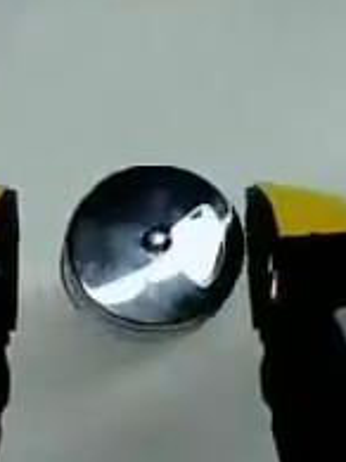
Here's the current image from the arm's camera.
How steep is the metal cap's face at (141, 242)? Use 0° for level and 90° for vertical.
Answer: 7 deg
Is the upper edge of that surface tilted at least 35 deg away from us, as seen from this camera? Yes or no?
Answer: no
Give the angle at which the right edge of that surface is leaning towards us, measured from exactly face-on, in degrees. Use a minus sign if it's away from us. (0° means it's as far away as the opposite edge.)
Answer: -1
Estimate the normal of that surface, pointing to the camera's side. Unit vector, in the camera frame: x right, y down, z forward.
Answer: (0.06, -0.38, -0.92)
